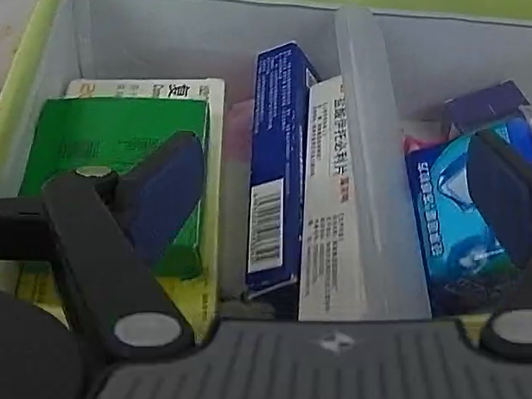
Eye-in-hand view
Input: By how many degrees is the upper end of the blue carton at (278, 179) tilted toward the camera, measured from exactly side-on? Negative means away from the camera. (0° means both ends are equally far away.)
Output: -40
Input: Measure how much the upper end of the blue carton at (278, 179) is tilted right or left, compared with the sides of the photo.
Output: right by 3°
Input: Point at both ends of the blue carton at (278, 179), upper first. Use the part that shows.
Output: (285, 42) and (272, 315)
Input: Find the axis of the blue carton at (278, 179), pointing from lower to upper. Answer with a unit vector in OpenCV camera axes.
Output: x=0.05, y=-0.81, z=0.59
